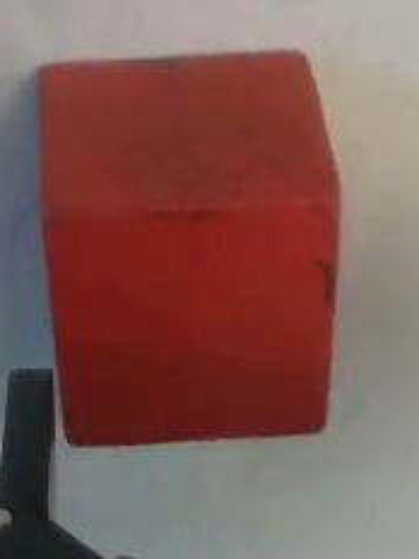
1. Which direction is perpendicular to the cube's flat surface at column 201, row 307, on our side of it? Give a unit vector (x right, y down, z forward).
[0.10, 0.55, -0.83]
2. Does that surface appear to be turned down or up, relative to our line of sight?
down
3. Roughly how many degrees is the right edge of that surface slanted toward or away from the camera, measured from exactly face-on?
7 degrees away
